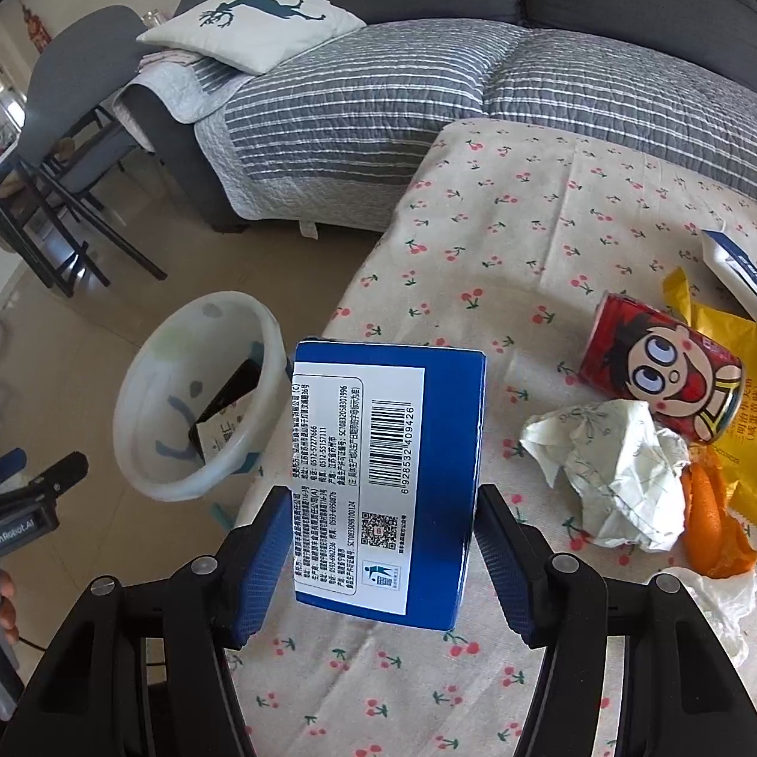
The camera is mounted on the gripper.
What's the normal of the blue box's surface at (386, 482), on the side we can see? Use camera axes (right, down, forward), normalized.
x=-0.26, y=0.01, z=-0.97
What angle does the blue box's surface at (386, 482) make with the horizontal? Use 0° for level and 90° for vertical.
28°
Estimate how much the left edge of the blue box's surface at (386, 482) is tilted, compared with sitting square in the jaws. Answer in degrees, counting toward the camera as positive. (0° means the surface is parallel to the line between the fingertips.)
-14
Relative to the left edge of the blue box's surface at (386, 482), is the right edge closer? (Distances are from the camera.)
Yes
